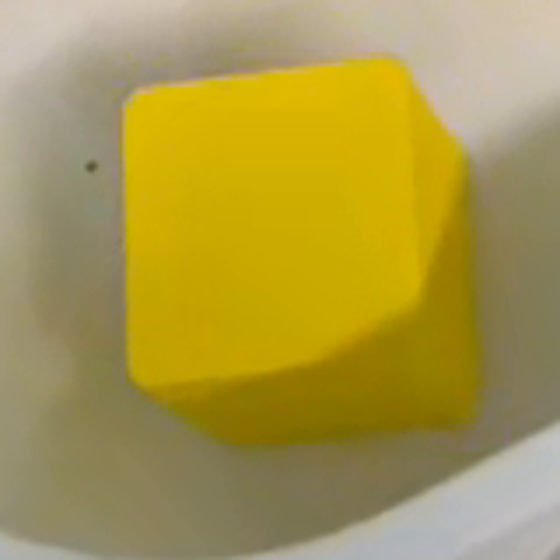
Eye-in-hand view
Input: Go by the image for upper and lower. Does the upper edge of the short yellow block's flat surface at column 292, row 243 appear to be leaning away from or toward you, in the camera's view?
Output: Away.
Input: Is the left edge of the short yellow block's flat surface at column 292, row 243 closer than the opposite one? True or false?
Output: False.
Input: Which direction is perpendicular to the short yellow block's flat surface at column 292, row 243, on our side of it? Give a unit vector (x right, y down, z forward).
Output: [-0.29, -0.24, -0.93]
